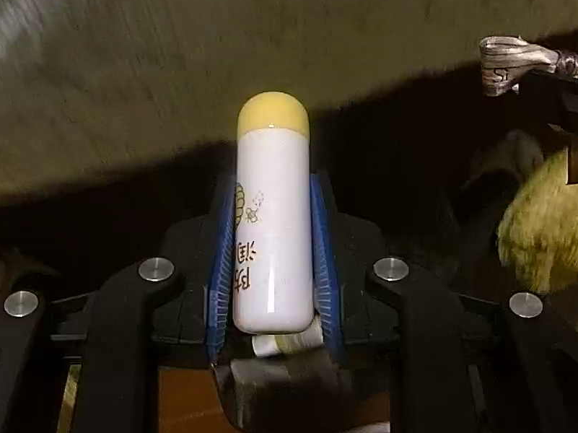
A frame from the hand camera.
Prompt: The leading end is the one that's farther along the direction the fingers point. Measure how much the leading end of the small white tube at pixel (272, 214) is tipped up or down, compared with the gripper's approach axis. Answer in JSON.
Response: {"direction": "up", "degrees": 36}

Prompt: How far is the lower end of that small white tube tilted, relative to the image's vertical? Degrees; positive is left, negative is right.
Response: 3

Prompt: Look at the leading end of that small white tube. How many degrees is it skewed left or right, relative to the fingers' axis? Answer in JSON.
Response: {"direction": "right", "degrees": 3}

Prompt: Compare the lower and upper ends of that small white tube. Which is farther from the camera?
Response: upper

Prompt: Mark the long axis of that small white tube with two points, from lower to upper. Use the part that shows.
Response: (266, 335) and (277, 92)

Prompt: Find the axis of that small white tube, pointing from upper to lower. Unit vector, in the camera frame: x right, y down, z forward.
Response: (-0.02, 0.93, -0.35)

